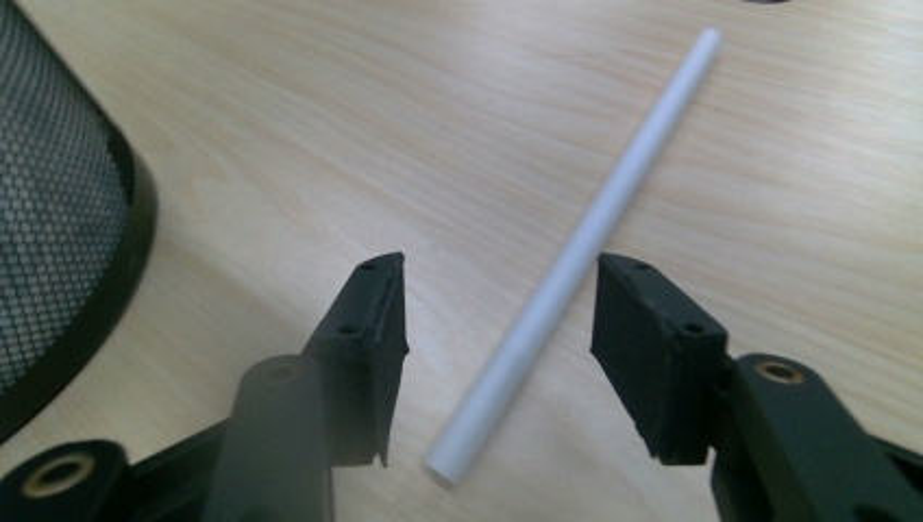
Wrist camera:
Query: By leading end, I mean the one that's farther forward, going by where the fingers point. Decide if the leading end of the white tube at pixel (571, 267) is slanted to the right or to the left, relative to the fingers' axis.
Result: right
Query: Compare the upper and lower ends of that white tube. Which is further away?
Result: upper
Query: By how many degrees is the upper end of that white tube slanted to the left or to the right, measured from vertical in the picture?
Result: right by 32 degrees
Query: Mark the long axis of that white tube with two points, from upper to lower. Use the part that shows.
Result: (717, 30) and (439, 479)
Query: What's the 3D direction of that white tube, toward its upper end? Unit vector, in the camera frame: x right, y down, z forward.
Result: (0.55, -0.75, 0.37)
